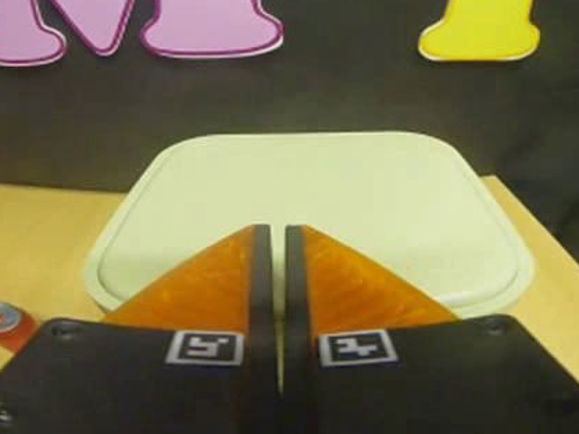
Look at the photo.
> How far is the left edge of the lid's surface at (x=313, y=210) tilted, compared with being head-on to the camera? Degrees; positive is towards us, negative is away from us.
0
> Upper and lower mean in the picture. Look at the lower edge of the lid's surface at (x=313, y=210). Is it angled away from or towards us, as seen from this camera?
Towards
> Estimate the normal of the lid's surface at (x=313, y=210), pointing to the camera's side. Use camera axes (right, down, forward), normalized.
x=-0.03, y=-0.78, z=-0.62
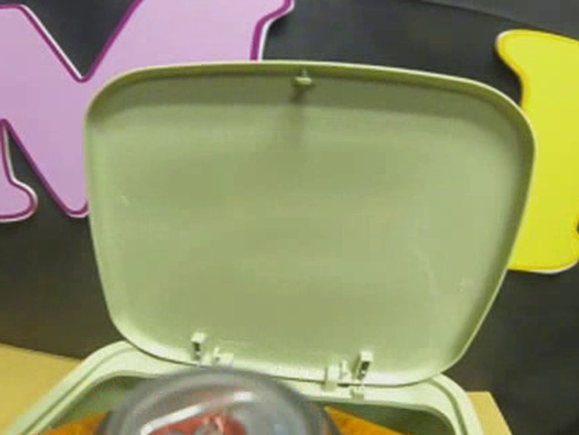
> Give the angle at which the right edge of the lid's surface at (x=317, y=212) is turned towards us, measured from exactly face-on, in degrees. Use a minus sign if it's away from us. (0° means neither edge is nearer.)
0
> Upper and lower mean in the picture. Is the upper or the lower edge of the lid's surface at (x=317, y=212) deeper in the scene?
Lower
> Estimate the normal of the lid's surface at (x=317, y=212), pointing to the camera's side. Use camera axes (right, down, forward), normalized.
x=-0.05, y=0.32, z=-0.95
